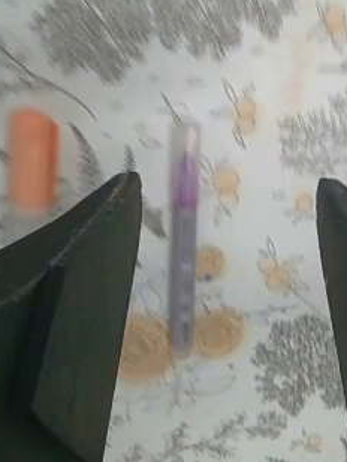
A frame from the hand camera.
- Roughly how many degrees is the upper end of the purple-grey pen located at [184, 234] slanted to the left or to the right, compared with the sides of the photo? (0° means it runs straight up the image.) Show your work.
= Ends: upper [187, 120]; lower [181, 356]
Result: 1 degree to the right
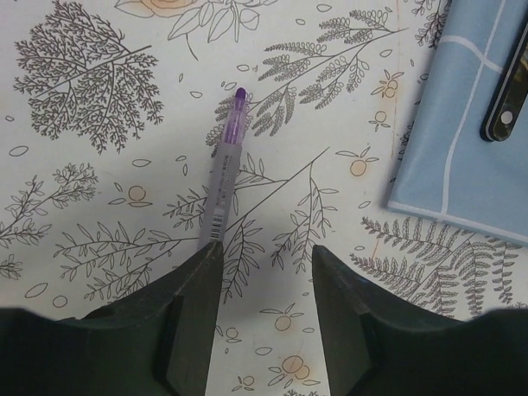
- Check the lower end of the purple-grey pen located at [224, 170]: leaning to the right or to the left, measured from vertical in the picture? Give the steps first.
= Ends: lower [208, 250]; upper [242, 88]
Result: to the left
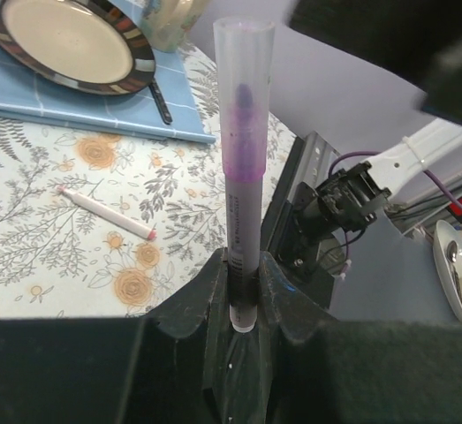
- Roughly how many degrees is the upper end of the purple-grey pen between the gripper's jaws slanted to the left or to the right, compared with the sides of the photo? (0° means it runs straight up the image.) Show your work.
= Ends: upper [246, 17]; lower [242, 331]
Result: 1 degree to the right
